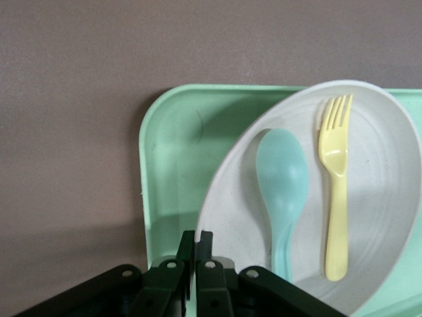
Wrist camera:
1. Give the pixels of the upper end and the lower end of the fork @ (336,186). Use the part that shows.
(331,96) and (340,282)
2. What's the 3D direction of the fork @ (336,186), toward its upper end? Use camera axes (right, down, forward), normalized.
[-0.20, -0.93, -0.31]
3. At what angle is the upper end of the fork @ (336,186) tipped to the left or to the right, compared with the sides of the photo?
To the left by 3°
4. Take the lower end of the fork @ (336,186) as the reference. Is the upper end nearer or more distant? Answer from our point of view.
Nearer
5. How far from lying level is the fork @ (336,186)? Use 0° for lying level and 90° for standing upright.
2°
